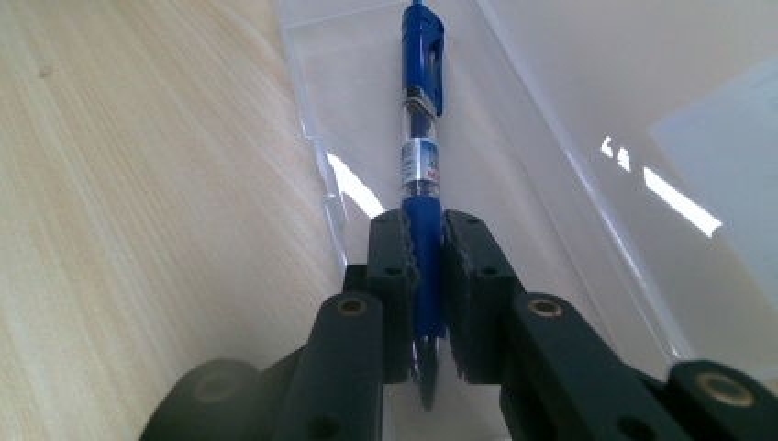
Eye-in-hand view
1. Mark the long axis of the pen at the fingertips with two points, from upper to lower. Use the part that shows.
column 417, row 0 and column 429, row 408
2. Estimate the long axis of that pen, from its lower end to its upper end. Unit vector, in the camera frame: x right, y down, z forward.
x=0.01, y=-0.92, z=0.39
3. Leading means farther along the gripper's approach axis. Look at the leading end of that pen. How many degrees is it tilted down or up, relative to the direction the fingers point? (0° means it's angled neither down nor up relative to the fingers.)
50° up
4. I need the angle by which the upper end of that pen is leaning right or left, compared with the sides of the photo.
2° left
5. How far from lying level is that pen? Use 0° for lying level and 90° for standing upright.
2°
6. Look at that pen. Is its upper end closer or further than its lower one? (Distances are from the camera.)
further
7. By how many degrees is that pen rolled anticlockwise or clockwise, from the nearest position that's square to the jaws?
0°
